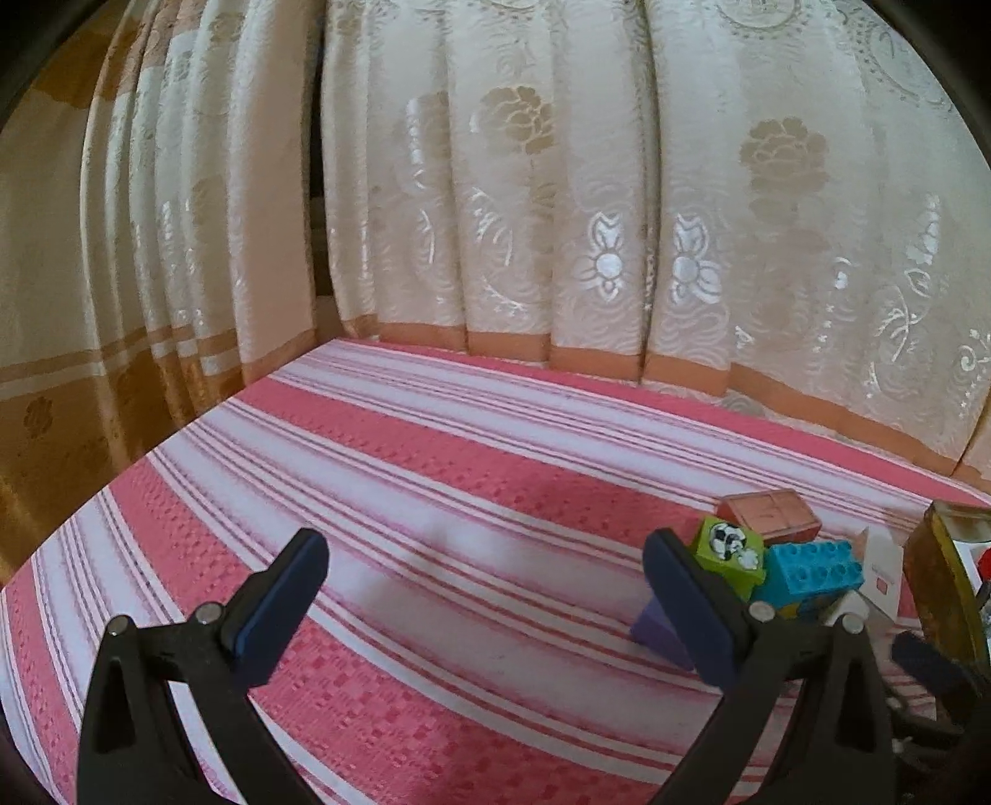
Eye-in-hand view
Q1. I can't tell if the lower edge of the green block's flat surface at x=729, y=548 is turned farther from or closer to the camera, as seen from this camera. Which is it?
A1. closer to the camera

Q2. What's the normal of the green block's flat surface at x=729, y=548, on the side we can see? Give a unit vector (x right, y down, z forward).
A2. (0.03, -0.86, -0.50)

